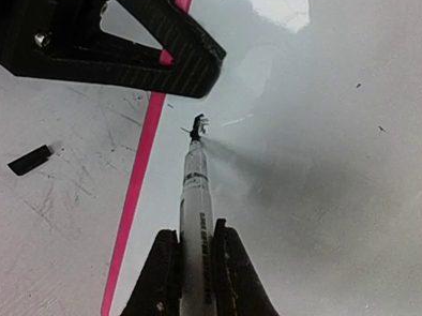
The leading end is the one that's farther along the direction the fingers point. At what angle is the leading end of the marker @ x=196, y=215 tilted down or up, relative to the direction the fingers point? 9° down
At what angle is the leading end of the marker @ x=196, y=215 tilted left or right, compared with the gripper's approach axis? 0°
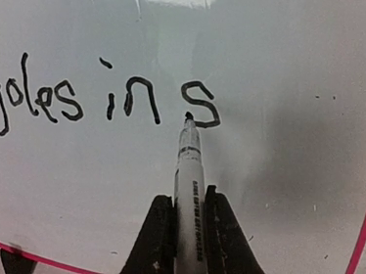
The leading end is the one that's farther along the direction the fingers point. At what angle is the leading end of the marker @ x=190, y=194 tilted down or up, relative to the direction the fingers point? 18° down
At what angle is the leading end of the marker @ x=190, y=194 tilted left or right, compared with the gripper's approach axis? 1° right
